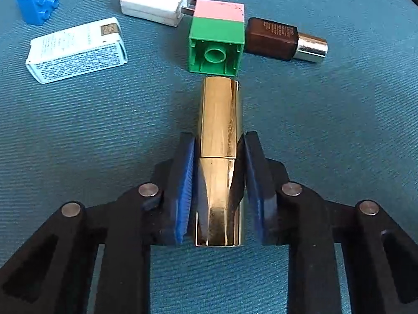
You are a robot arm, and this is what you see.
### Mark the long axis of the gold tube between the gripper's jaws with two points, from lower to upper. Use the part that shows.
217,246 and 222,76

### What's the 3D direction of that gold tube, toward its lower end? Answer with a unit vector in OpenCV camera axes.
x=-0.04, y=0.98, z=-0.18

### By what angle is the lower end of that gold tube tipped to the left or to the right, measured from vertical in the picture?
Left by 2 deg.

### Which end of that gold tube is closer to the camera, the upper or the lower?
Lower.

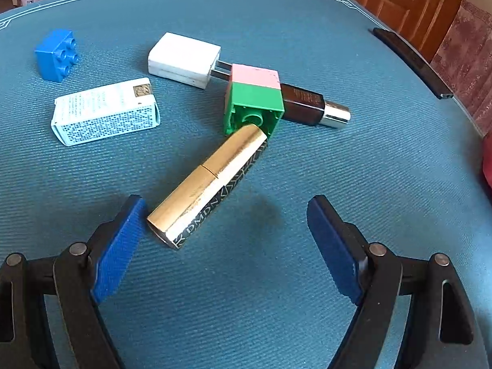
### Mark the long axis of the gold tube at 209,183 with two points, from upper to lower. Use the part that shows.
259,129 and 159,237

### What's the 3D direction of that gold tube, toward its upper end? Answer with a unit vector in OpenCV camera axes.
x=0.58, y=-0.70, z=0.42

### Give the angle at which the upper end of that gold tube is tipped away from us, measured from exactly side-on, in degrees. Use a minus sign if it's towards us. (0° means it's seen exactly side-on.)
21

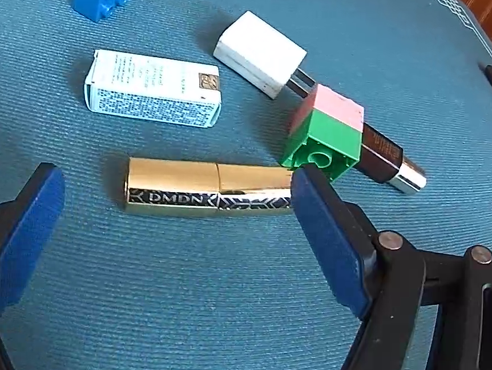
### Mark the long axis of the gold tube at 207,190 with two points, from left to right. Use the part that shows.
124,186 and 290,189

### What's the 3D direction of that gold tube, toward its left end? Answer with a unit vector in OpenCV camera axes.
x=-0.93, y=-0.01, z=-0.36

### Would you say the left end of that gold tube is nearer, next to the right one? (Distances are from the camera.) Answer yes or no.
Yes.

